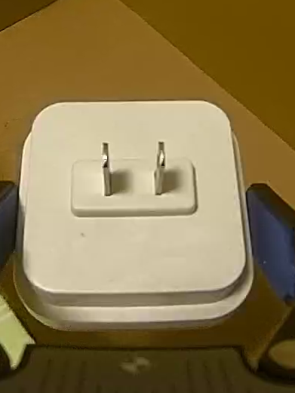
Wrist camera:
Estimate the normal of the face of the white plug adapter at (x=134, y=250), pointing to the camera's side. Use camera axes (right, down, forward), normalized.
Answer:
[0.02, -0.46, -0.89]
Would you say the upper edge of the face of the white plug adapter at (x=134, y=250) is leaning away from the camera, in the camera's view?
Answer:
Yes
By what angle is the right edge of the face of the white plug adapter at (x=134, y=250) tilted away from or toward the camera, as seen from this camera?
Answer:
0°
